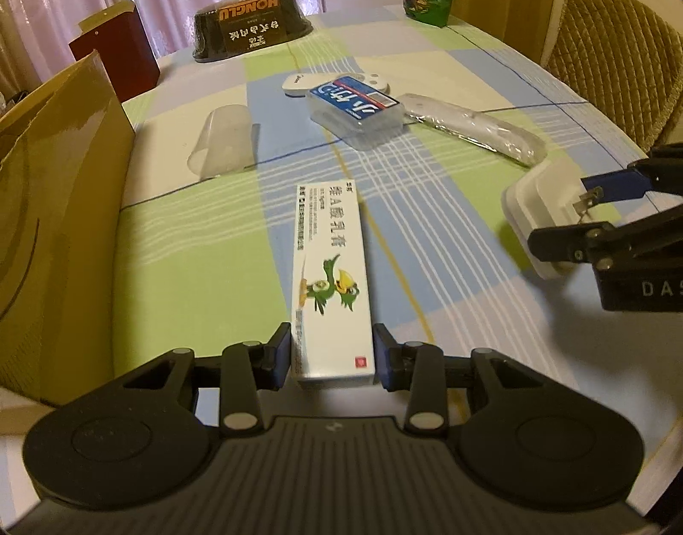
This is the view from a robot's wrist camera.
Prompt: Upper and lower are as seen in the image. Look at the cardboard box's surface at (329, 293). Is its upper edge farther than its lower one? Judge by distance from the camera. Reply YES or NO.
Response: YES

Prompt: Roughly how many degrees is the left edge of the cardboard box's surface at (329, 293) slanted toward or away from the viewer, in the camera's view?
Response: Away by 5 degrees.

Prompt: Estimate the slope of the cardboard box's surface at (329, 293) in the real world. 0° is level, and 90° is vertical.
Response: 1 degree.

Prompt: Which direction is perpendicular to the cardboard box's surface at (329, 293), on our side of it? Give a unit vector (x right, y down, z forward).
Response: x=-0.05, y=-0.52, z=-0.85

